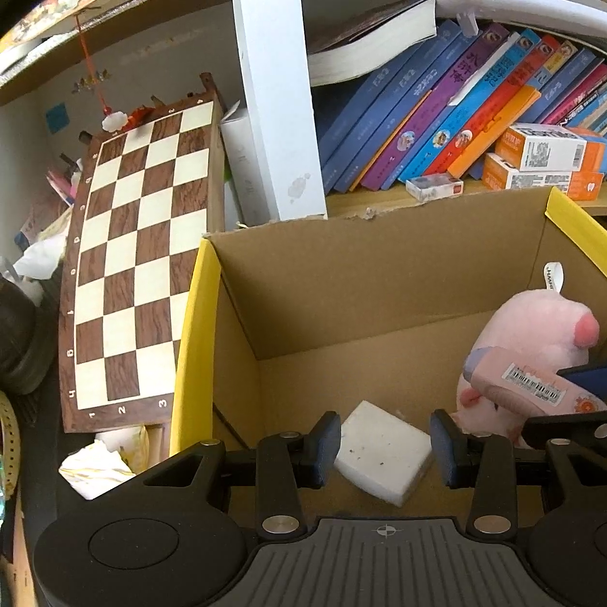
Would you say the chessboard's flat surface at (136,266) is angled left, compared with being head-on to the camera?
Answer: Yes
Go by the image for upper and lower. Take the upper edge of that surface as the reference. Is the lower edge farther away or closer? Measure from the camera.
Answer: Closer
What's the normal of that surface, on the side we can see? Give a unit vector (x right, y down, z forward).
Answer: (-0.13, -0.29, -0.95)
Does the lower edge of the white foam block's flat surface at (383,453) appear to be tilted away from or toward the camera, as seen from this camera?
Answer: Toward
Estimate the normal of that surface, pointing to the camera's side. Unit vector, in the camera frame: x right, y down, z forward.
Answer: (-0.21, -0.68, -0.70)
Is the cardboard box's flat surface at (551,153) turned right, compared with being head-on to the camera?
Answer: Yes
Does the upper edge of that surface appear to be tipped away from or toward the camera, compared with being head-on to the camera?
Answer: Toward
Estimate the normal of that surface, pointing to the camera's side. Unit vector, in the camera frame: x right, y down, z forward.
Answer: (0.12, 0.64, -0.76)
